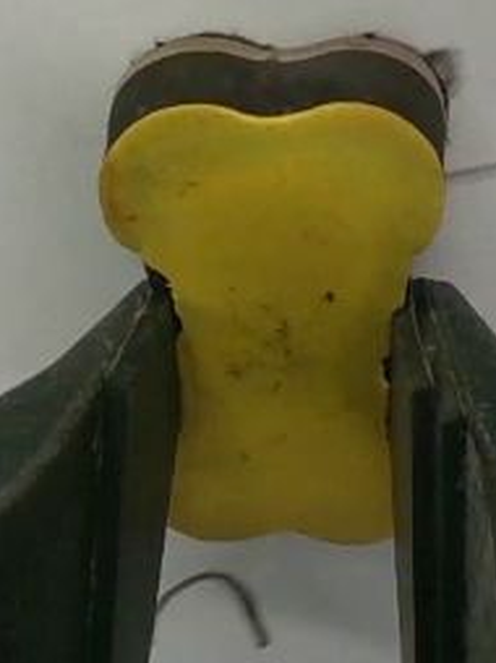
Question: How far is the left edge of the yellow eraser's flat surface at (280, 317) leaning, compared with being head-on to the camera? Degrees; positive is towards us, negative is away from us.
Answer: -4

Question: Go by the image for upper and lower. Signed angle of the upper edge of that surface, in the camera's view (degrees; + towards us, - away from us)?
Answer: 37

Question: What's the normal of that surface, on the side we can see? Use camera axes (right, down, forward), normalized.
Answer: [-0.08, 0.61, -0.79]

